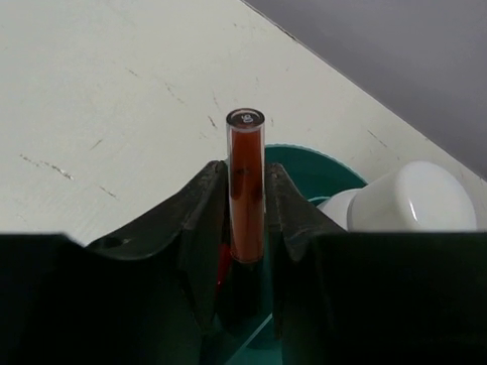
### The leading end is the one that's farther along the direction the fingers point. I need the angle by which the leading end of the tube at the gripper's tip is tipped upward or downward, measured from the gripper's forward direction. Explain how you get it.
Ends: upper x=245, y=108; lower x=247, y=263
Axis, lower to upper (right, down, forward): x=-0.01, y=-0.84, z=-0.55
Fingers: x=0.03, y=-0.85, z=0.52
Result: 64 degrees up

